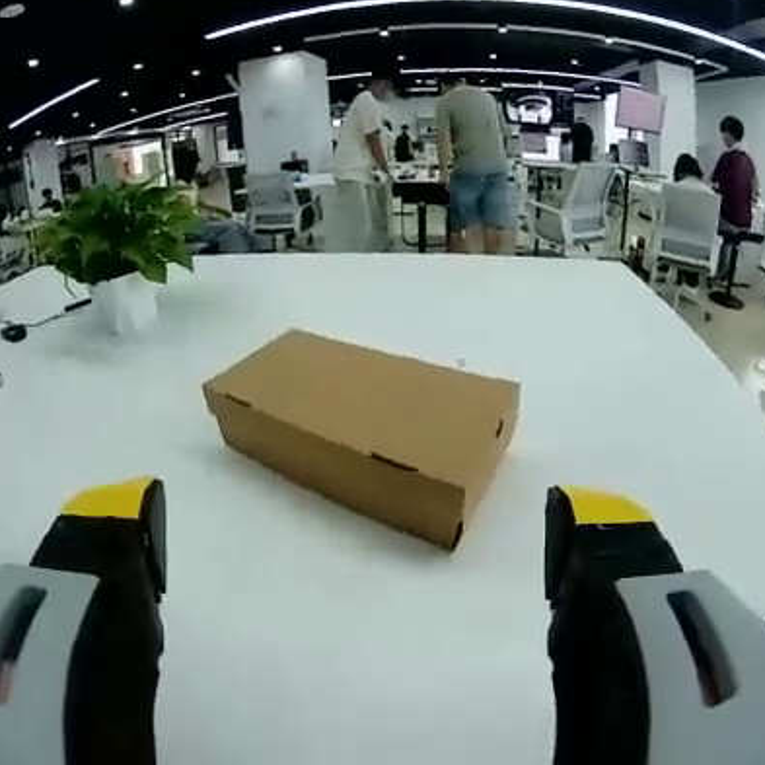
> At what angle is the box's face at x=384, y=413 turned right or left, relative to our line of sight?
3° left
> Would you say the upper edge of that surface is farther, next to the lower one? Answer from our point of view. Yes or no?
Yes
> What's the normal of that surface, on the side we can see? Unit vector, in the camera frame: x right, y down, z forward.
x=-0.03, y=-0.84, z=-0.55
